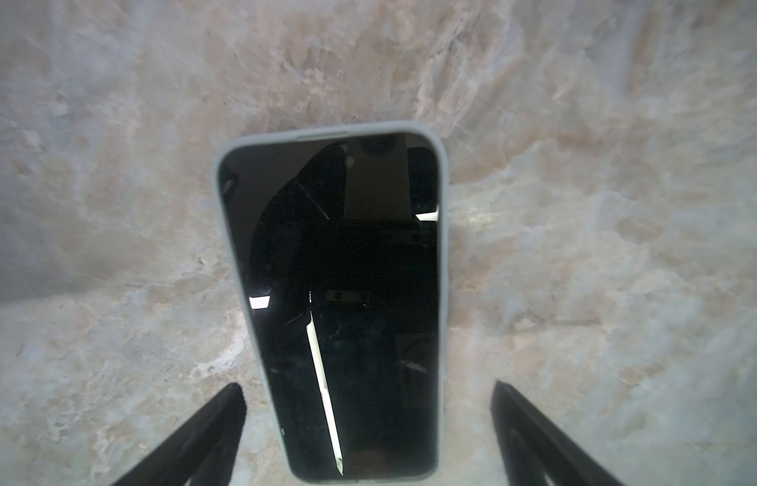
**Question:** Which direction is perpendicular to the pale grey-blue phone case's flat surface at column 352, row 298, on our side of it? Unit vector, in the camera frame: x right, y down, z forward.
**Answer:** (0.01, 0.32, -0.95)

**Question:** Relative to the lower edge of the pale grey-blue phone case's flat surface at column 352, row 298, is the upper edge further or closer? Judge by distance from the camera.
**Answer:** Closer

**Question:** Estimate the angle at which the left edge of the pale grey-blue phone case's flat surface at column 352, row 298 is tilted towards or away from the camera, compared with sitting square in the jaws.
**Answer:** Away from the camera by 2°

